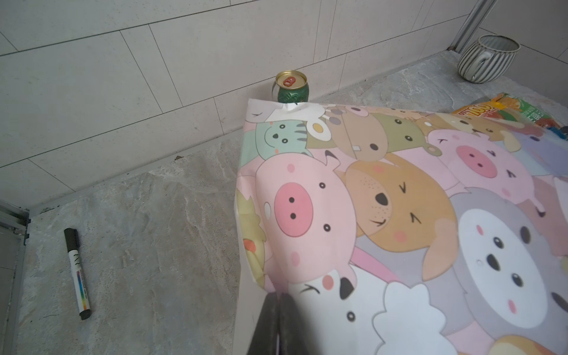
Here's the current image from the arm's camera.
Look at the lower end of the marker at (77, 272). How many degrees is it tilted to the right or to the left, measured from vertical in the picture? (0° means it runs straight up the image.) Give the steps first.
Ends: lower (85, 319); upper (69, 227)
Result: 10° right
